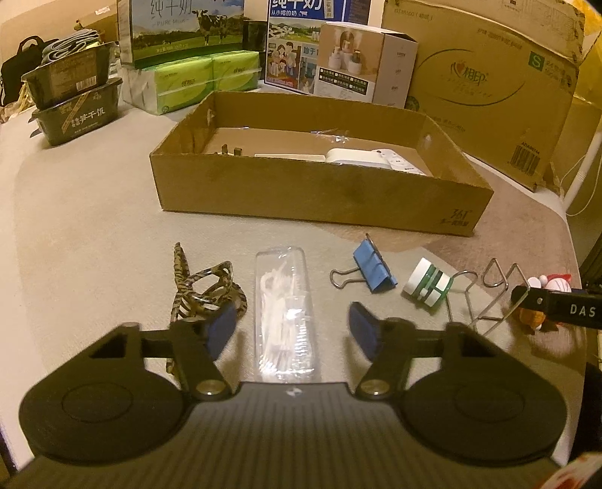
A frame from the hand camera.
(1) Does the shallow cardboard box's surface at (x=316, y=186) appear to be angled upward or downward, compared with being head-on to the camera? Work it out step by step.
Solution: Normal (right, down, forward): (-0.01, 0.73, -0.68)
Result: downward
